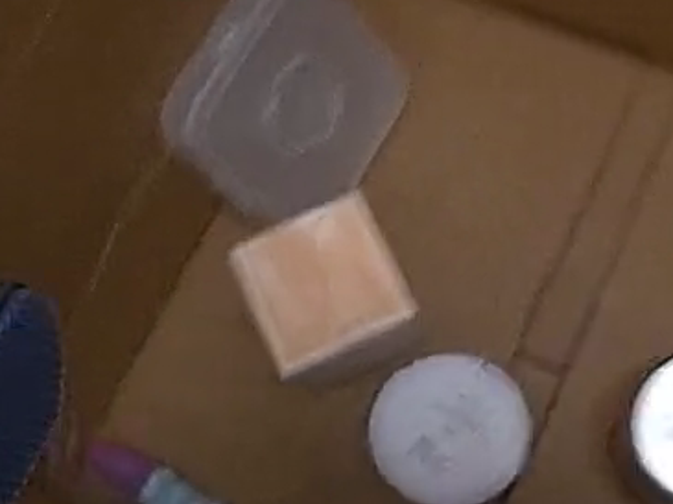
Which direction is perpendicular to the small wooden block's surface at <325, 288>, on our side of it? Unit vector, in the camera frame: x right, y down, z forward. (-0.18, -0.28, -0.94)
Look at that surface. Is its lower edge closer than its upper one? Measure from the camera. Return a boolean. True
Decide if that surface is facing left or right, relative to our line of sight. Left
